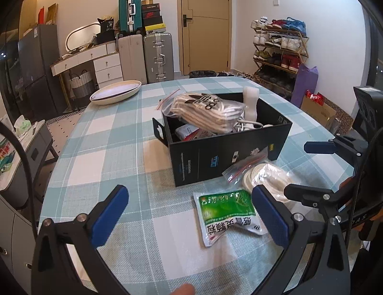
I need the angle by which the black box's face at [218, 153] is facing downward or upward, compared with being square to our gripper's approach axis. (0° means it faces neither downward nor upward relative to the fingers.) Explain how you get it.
Normal (right, down, forward): x=0.26, y=0.62, z=-0.74
Fingers: x=-0.02, y=-0.29, z=0.96
Result: 23 deg down

